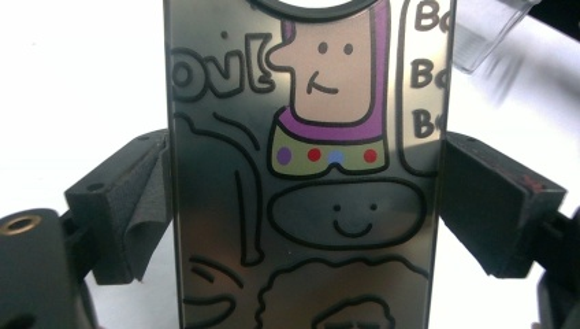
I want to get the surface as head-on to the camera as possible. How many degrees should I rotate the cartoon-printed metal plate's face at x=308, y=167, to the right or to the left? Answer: Turn it left by 7°.
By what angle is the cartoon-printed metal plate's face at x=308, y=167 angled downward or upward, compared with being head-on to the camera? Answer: Down by 9°.
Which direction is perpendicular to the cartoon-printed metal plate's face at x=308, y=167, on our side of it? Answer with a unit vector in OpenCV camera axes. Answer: [0.06, 0.14, -0.99]
